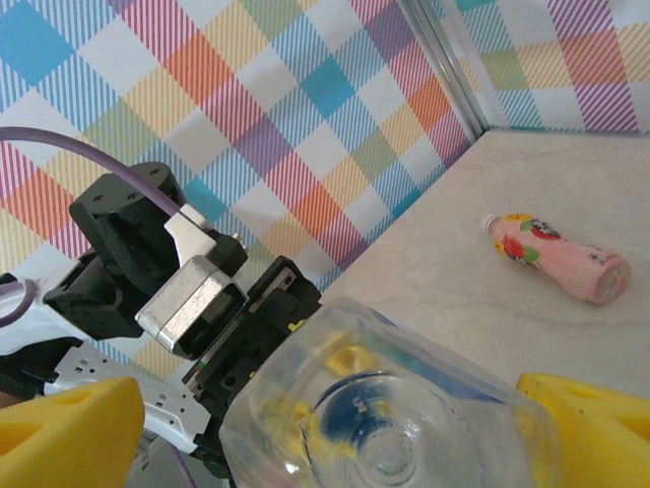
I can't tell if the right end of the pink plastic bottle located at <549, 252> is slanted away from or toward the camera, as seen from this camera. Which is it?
toward
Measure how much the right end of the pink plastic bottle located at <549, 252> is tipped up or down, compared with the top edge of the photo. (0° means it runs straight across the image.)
28° down
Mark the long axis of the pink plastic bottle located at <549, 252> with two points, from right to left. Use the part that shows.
<623, 292> and <485, 218>
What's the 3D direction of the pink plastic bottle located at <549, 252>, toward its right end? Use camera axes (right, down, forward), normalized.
[0.33, 0.41, -0.85]
